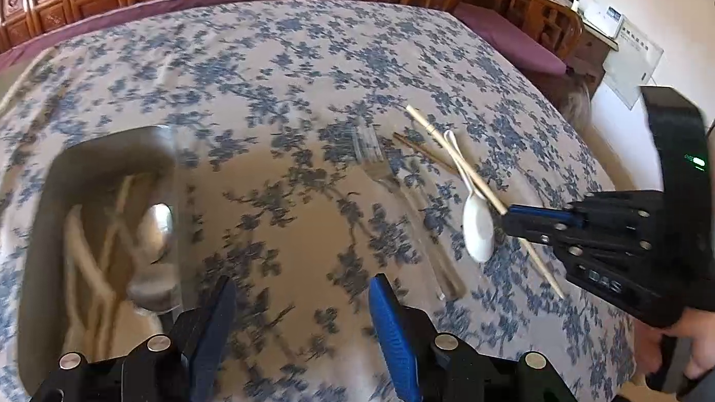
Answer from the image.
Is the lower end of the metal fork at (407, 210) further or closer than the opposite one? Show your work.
Ends: lower (457, 297); upper (352, 126)
Axis, upper to lower (right, down, forward): x=0.42, y=0.77, z=-0.48
Result: Closer.
